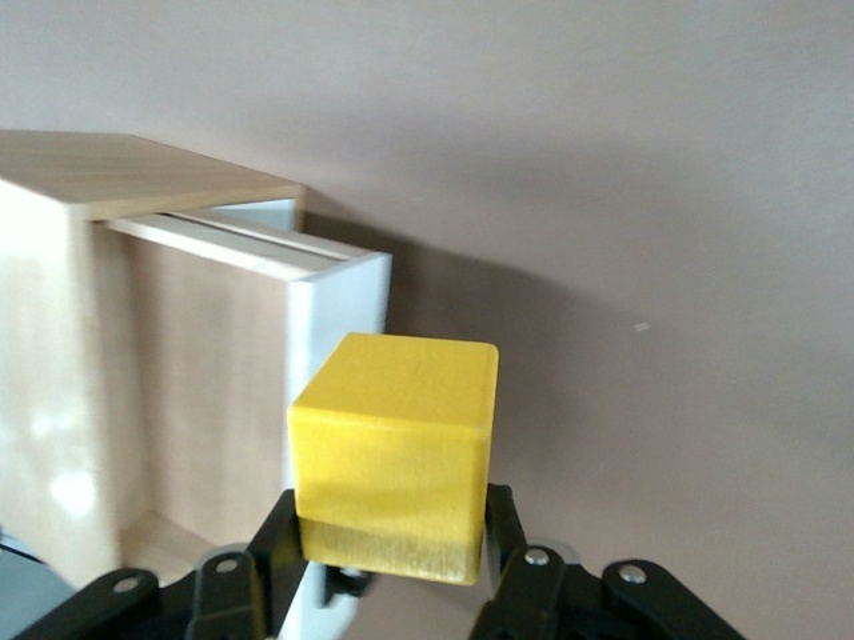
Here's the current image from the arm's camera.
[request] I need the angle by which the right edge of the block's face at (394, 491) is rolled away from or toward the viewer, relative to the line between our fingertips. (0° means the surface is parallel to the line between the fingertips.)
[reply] 7 degrees toward the viewer
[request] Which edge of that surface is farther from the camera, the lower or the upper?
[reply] The lower edge
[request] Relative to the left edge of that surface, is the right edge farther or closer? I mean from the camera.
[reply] Closer
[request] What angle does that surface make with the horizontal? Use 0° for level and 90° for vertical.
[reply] 21 degrees
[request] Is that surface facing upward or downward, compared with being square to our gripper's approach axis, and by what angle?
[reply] 14 degrees downward
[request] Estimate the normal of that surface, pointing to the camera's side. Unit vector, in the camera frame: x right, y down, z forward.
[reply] x=-0.12, y=0.35, z=-0.93
